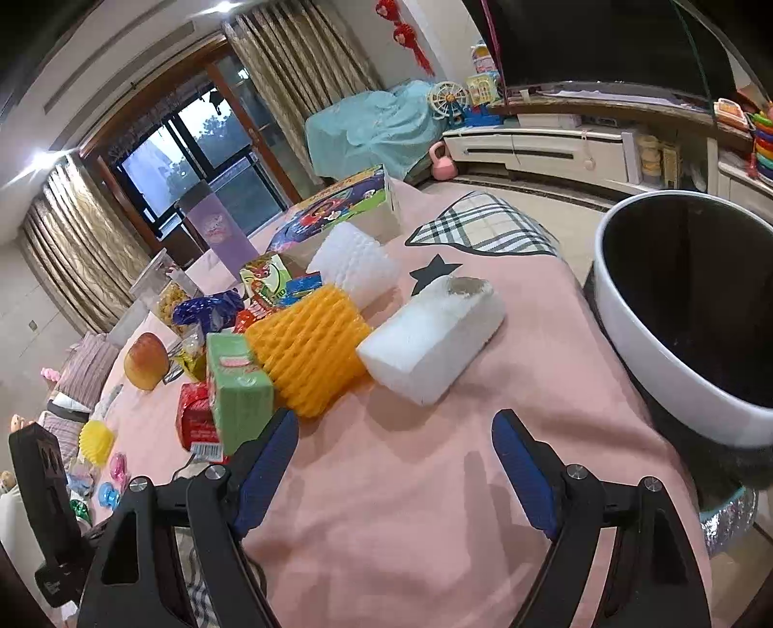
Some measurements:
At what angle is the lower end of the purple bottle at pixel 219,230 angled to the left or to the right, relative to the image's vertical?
right by 36 deg
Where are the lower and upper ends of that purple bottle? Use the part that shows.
250,271 and 189,189
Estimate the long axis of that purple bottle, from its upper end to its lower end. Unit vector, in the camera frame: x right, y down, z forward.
x=0.43, y=0.70, z=0.56
